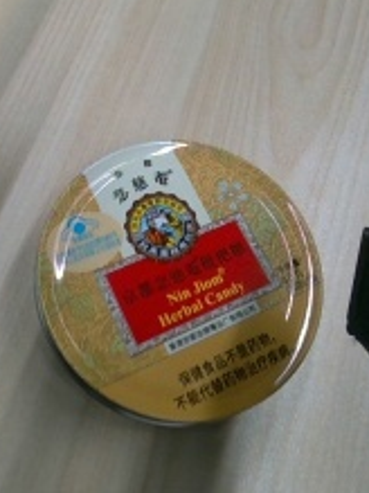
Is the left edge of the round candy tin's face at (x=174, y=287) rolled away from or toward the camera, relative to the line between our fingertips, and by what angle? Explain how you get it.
Normal (right, down, forward): (0.20, -0.31, -0.93)
Line between the fingertips: (0.99, 0.00, 0.13)
Result: 5 degrees toward

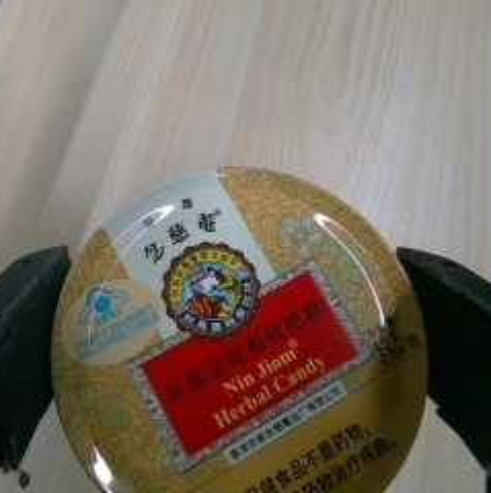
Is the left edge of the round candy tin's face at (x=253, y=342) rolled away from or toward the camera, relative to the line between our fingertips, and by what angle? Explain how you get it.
Normal (right, down, forward): (0.14, -0.15, -0.98)
Line between the fingertips: (0.99, 0.00, 0.12)
Result: 1 degree toward

